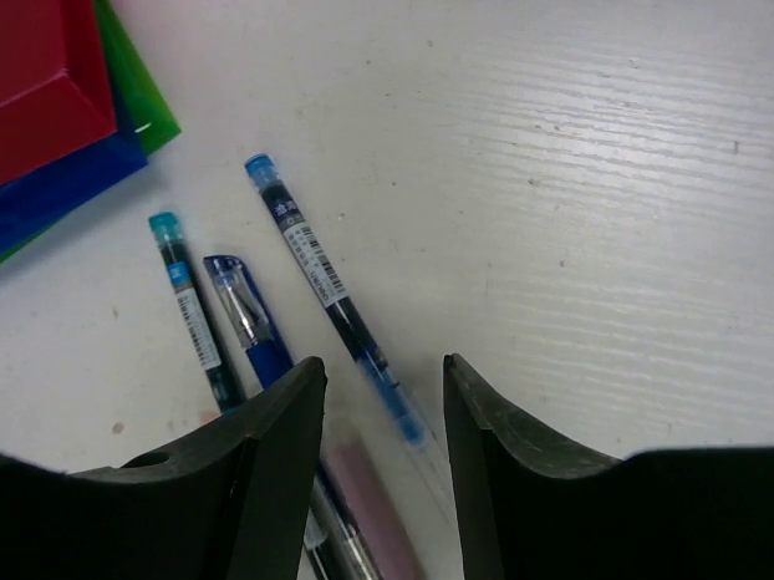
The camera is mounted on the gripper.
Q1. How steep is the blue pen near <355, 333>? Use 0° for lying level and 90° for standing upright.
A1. 1°.

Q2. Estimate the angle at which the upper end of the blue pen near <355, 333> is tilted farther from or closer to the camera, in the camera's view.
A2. 0°.

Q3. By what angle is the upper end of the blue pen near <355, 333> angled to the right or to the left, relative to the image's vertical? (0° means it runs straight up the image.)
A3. 30° to the left.

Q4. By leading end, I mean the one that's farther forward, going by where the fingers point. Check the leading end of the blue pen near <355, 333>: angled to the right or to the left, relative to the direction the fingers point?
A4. To the left.

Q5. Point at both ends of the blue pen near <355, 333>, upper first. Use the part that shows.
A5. <254, 156> and <457, 510>

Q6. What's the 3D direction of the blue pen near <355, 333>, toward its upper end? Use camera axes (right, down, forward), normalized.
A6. (-0.50, -0.87, 0.04)

